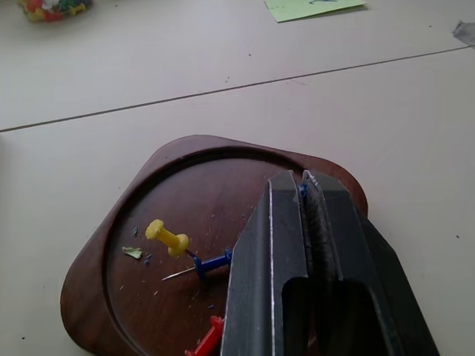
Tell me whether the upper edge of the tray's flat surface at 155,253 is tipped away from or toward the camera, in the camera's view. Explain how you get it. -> Normal (right, down, forward): x=-0.07, y=-0.61, z=-0.79
Result: Away from the camera
